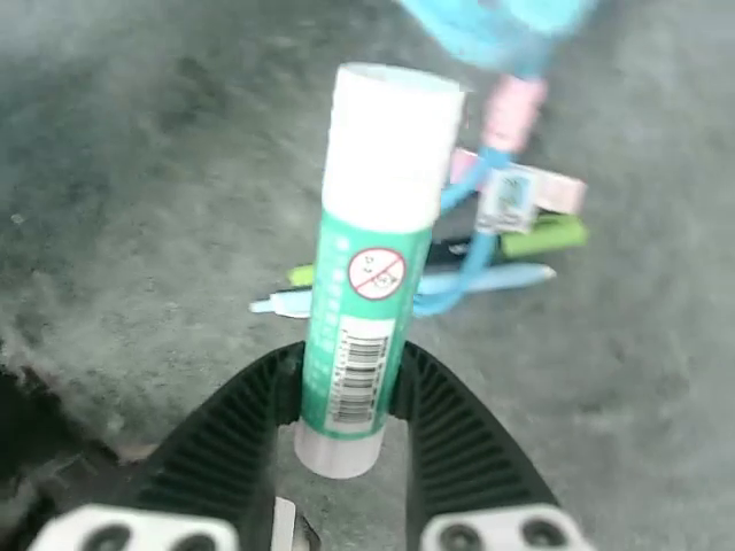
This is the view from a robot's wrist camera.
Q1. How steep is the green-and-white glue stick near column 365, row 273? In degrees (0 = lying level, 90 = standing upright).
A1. 20 degrees

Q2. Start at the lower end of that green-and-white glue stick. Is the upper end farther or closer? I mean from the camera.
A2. Closer

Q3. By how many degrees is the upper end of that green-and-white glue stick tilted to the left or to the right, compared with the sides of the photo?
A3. 9 degrees right

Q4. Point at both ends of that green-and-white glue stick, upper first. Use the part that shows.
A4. column 397, row 67 and column 333, row 478

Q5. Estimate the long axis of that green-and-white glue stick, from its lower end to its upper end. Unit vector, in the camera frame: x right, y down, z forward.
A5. (0.13, -0.84, -0.52)

